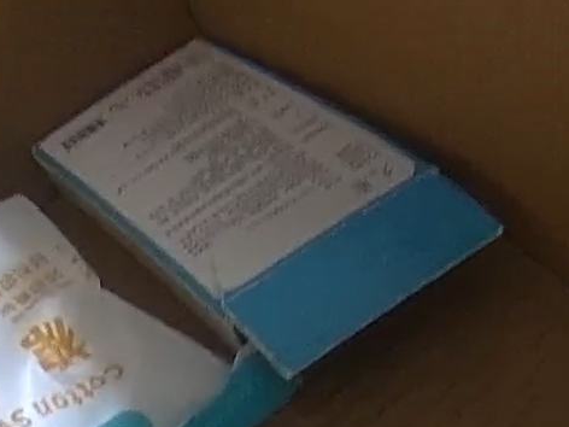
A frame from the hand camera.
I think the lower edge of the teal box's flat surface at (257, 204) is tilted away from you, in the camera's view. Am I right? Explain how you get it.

Normal (right, down, forward): [-0.24, -0.70, -0.68]
Result: no

